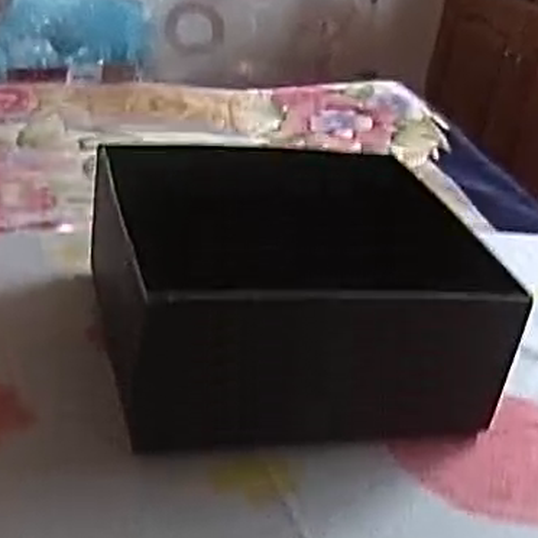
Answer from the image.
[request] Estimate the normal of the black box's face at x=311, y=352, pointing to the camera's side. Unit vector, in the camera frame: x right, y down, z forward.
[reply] x=0.27, y=0.48, z=-0.84
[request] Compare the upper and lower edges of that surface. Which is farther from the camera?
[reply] lower
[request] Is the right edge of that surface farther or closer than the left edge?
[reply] farther
